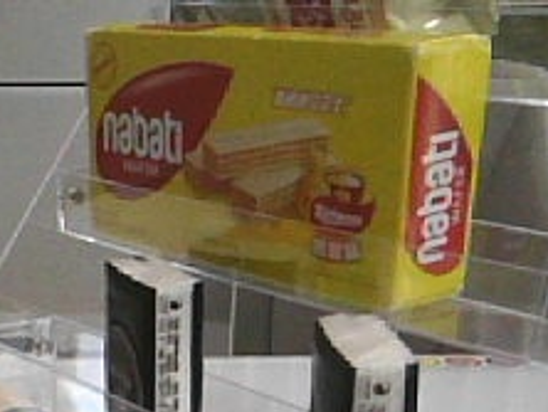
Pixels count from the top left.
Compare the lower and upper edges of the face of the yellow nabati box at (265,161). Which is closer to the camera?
Upper.
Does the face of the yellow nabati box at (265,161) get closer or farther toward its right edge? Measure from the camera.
Closer.
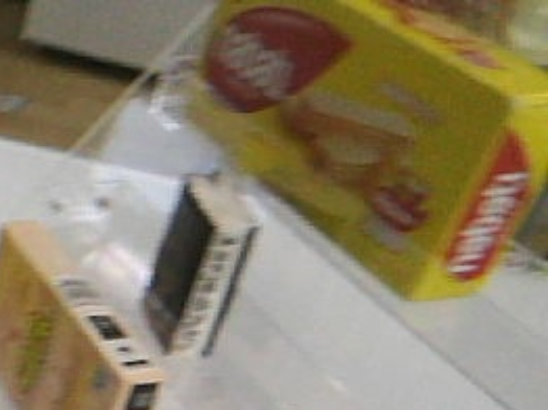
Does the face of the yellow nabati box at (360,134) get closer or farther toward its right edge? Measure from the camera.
Closer.
